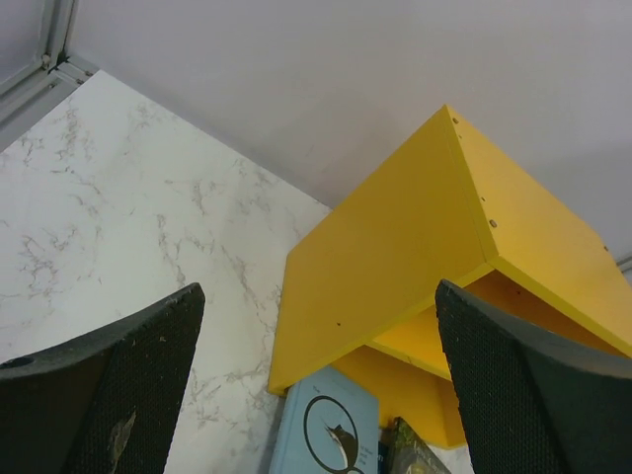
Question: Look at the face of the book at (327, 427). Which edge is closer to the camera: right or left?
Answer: the left edge

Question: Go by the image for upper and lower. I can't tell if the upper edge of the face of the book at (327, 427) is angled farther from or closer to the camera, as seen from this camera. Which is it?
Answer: farther from the camera

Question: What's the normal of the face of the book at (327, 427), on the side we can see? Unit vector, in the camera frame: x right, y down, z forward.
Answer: [0.62, -0.61, -0.49]

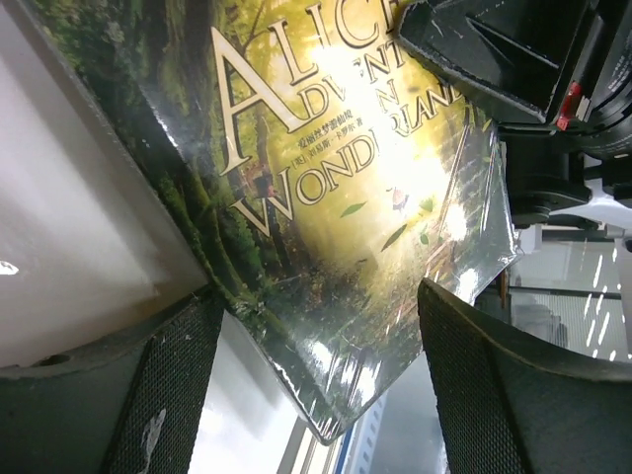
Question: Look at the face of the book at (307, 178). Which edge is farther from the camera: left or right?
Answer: the right edge

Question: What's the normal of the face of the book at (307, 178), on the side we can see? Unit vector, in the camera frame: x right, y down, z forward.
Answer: [0.56, 0.22, -0.80]

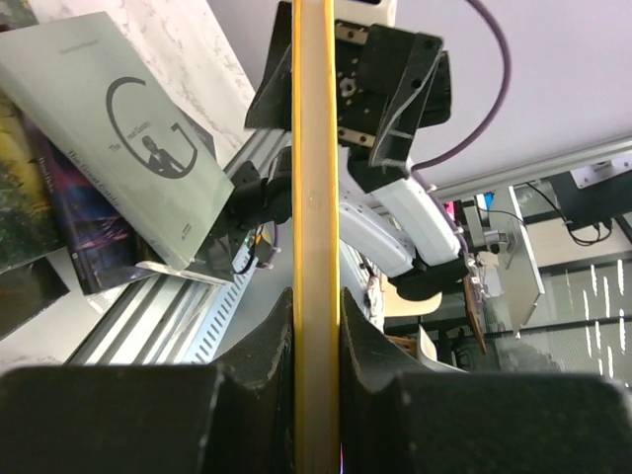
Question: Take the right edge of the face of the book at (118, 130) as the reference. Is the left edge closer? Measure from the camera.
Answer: yes

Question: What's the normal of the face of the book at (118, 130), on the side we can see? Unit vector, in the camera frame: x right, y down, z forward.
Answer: [0.86, -0.32, -0.38]

